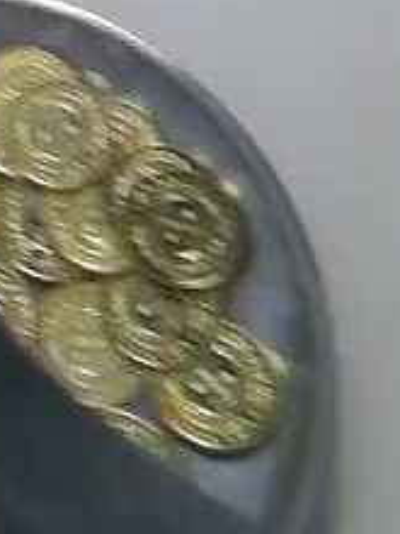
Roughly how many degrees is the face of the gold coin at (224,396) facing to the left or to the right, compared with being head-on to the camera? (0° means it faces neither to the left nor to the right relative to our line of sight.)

To the left by 1°.

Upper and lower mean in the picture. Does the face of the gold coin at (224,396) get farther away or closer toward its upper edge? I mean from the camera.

Farther away.

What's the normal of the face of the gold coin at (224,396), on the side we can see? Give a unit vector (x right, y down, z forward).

(-0.04, -0.24, -0.97)

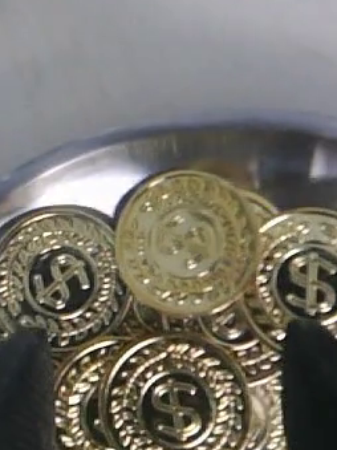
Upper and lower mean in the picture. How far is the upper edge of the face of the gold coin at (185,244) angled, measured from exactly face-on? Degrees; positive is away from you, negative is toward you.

4

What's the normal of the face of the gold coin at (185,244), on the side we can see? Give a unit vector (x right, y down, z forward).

(-0.16, -0.10, -0.98)

